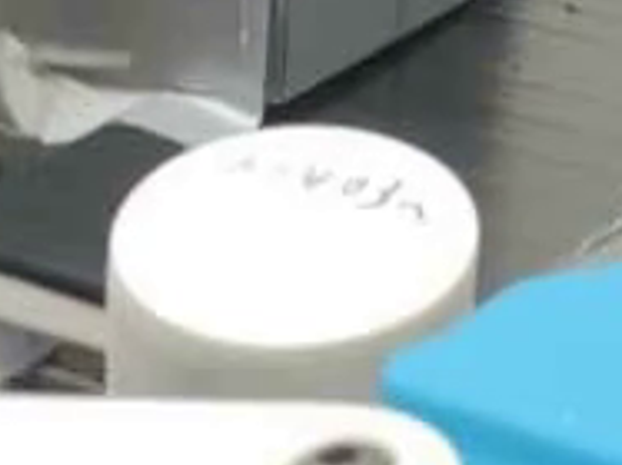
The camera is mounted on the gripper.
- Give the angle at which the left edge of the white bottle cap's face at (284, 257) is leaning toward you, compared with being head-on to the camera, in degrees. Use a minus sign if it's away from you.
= -3
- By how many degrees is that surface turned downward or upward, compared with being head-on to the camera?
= up by 54°
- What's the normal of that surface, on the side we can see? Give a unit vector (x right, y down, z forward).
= [-0.02, -0.82, -0.57]
